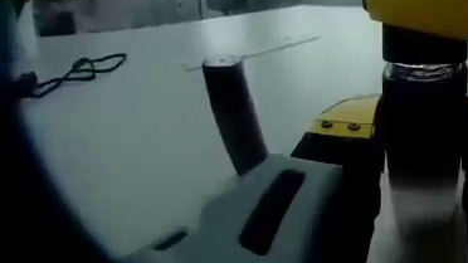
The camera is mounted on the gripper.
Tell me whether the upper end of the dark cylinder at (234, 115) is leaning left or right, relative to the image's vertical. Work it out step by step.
Ends: upper (220, 57); lower (255, 172)
Result: left
